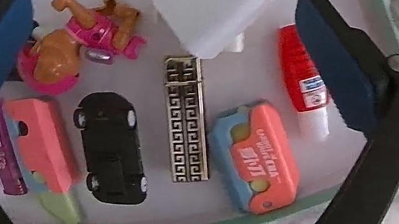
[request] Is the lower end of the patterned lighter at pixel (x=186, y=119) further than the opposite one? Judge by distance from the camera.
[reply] yes
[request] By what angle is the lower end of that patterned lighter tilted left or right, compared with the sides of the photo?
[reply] 4 degrees right
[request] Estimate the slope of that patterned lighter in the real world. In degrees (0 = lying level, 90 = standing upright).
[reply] 1 degree
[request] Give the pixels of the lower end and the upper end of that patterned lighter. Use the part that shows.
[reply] (x=190, y=182) and (x=181, y=55)
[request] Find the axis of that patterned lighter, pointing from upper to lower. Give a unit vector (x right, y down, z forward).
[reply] x=0.07, y=0.97, z=0.22
